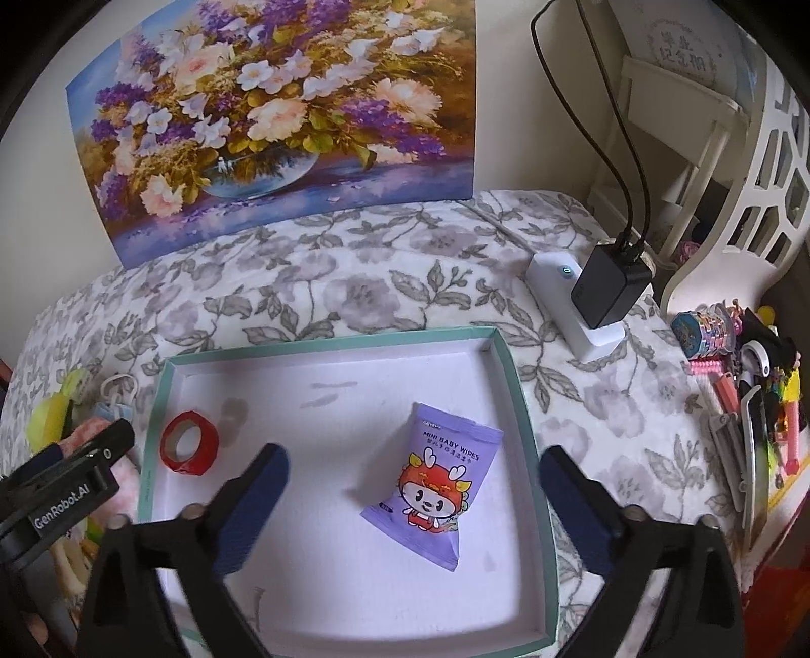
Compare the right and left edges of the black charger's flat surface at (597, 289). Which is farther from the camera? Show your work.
Normal (right, down, forward): [-0.95, 0.27, -0.16]
Result: the left edge

